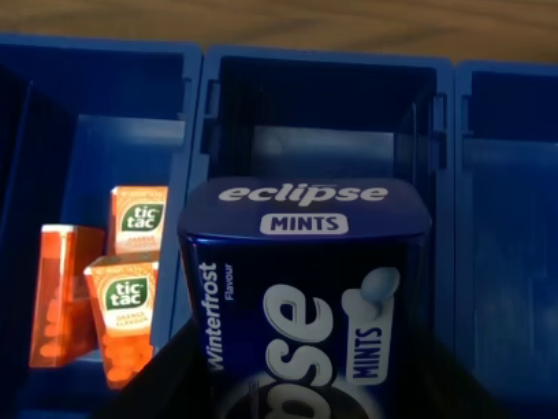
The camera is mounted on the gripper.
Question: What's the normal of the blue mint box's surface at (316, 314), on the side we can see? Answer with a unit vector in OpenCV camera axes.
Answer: x=-0.05, y=0.39, z=-0.92

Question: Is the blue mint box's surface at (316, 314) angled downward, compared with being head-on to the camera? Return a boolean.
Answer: true

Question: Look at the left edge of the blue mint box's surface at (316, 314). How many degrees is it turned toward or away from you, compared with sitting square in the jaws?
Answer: 2 degrees toward

